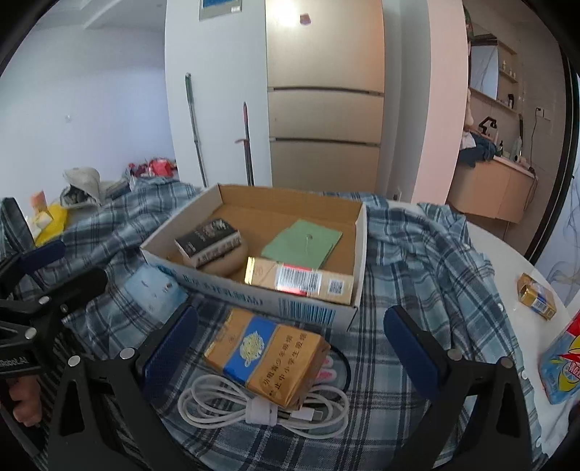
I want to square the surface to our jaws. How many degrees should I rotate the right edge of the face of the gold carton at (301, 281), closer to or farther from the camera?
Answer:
Turn it farther from the camera by 10 deg
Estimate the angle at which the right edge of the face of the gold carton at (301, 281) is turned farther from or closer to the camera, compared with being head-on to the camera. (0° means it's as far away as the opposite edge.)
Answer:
Closer by 6 deg
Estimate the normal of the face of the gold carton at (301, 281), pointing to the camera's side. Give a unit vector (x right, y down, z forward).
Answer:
x=-0.16, y=-0.26, z=-0.95
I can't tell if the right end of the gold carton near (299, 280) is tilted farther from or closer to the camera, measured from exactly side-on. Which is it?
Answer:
Closer
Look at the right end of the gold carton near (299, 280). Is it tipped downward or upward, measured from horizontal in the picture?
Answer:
Down
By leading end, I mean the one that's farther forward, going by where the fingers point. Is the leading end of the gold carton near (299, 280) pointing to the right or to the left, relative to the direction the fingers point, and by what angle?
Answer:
Left by 75 deg
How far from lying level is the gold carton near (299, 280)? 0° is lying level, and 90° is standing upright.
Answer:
2 deg
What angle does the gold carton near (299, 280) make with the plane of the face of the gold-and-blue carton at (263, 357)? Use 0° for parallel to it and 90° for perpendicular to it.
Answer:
26 deg
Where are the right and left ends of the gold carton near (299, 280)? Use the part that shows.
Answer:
(352, 292) and (245, 268)
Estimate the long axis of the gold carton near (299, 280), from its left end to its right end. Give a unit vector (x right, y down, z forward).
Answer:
x=0.96, y=0.18, z=-0.21
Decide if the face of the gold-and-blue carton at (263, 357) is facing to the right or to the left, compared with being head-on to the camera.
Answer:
Left
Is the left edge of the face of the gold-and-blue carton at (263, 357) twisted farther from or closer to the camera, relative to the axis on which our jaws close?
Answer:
Farther
